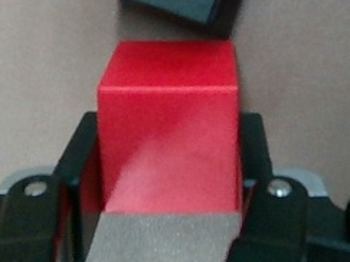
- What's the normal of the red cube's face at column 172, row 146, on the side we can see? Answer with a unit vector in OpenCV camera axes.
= (-0.06, 0.41, -0.91)
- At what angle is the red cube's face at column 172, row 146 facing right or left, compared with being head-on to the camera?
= left by 4°
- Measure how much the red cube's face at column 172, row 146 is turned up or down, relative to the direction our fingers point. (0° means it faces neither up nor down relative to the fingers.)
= down by 2°
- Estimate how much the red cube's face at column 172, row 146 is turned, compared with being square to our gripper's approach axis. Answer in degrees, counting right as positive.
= 0
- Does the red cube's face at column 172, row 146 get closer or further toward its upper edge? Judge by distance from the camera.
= closer
